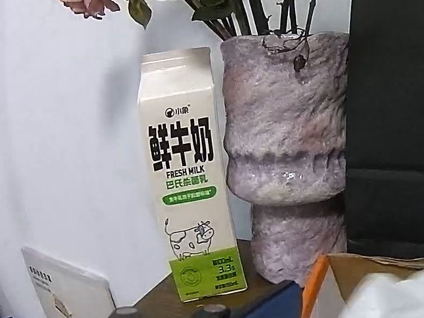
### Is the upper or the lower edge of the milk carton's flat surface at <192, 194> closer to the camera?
upper

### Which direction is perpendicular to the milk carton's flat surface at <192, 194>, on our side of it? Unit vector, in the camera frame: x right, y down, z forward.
[0.02, 0.21, -0.98]

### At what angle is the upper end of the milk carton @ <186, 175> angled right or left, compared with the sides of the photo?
9° left

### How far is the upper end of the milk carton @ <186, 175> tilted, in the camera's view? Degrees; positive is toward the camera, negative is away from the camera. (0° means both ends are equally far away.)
14

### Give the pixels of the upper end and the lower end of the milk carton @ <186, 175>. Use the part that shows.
<174, 50> and <212, 298>

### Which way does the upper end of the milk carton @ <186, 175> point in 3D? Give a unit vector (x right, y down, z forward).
[-0.14, -0.97, -0.19]

